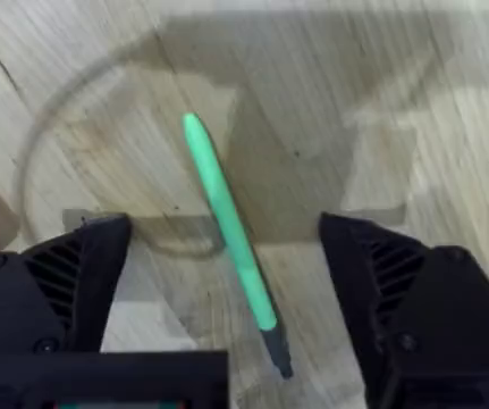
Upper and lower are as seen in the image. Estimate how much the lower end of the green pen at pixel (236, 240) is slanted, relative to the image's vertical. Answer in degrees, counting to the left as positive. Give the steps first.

Ends: lower (289, 377); upper (187, 113)
Result: -21

